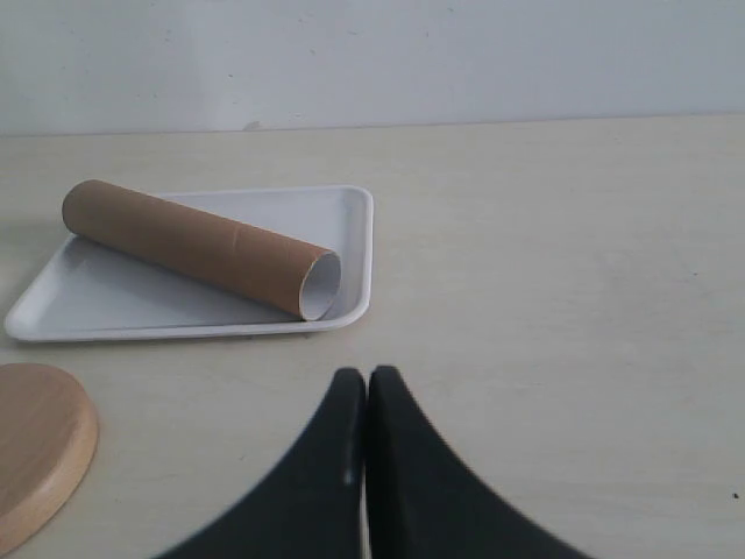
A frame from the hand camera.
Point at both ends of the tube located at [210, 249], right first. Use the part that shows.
[337, 294] and [64, 198]
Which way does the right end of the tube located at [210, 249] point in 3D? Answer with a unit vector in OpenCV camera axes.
x=0.84, y=0.28, z=-0.46
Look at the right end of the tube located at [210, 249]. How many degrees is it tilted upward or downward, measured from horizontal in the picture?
down by 19°
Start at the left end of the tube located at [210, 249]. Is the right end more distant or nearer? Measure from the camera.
nearer
